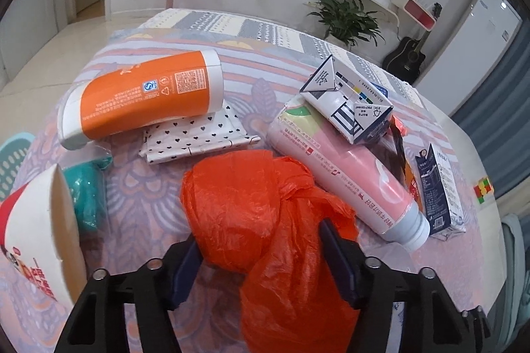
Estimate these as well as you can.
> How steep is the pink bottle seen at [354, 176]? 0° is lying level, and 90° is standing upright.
4 degrees.
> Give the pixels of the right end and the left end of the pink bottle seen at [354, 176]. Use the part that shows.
[421, 245] and [279, 112]
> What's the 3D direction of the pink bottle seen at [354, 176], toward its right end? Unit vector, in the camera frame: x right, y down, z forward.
(0.77, 0.64, -0.02)
